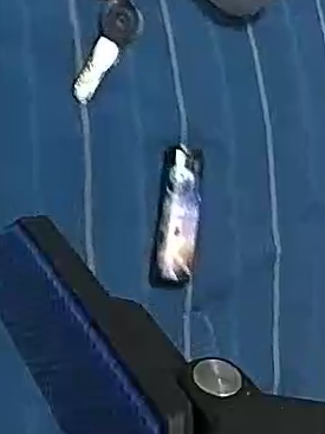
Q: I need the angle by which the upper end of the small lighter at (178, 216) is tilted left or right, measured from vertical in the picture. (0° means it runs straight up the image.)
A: 6 degrees right
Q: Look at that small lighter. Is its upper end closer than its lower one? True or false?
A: false
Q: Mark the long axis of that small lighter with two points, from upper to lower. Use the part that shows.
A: (183, 143) and (169, 288)
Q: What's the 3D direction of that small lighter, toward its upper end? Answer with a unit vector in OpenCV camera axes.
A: x=0.07, y=-0.98, z=0.19
